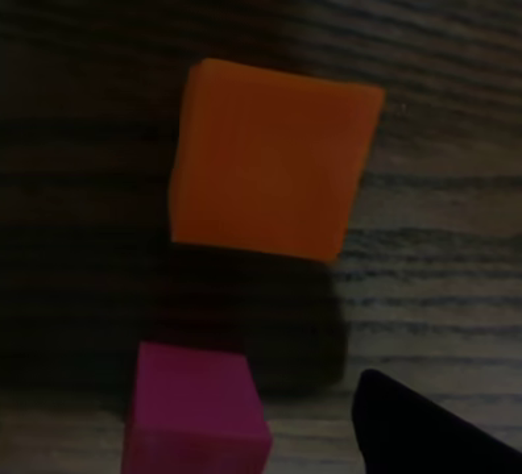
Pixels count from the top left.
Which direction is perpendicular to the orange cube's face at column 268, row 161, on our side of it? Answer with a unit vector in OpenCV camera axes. (0.22, 0.34, -0.91)
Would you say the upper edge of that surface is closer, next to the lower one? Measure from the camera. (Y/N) Y
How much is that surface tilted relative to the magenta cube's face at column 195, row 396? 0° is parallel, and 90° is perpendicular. 90°.
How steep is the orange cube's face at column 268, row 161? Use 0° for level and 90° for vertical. 1°.
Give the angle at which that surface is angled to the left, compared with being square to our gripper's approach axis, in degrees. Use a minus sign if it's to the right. -5
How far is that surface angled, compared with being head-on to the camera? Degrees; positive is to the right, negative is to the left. 14
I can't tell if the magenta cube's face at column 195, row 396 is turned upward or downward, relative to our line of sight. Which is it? Up.
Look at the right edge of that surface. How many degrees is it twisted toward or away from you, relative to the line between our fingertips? Away by 9°.
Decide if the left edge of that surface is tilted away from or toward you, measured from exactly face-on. Toward.
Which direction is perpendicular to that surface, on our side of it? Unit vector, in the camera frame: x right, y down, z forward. (0.21, -0.93, -0.29)
